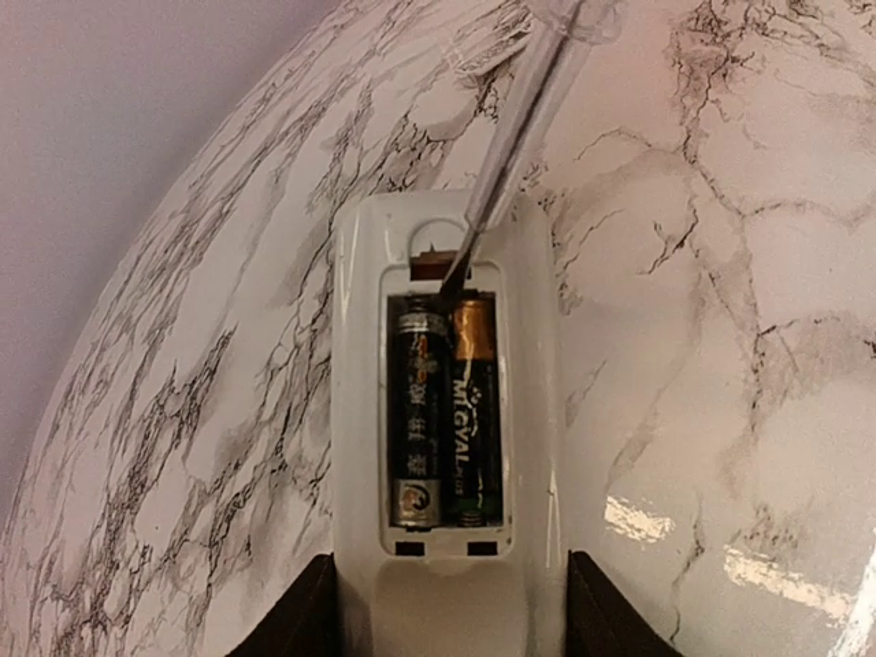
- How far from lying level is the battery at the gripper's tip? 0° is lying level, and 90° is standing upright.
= 14 degrees.
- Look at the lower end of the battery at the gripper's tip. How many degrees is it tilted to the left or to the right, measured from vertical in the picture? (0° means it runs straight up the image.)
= Right by 1 degree.
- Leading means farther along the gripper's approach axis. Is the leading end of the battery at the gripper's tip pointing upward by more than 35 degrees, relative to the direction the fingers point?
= Yes.
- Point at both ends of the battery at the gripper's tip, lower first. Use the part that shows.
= column 476, row 526 and column 474, row 296
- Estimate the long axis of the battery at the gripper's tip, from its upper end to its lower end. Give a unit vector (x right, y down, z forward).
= (-0.01, 0.96, -0.27)
